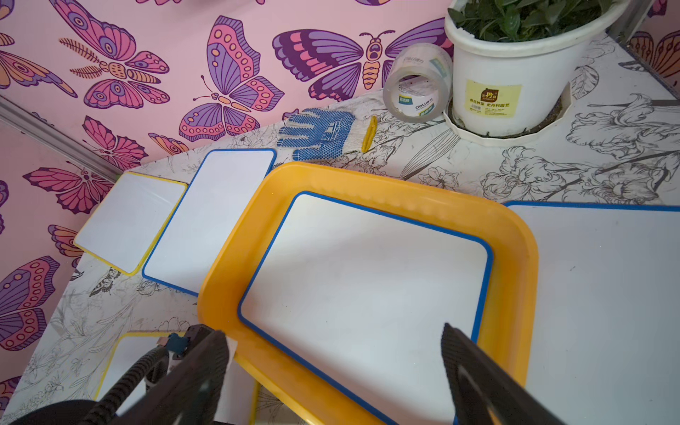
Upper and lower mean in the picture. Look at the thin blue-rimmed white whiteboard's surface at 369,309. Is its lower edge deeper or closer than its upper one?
closer
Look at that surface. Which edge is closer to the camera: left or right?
the right edge
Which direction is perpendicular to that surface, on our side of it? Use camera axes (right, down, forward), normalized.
[-0.31, -0.47, -0.82]
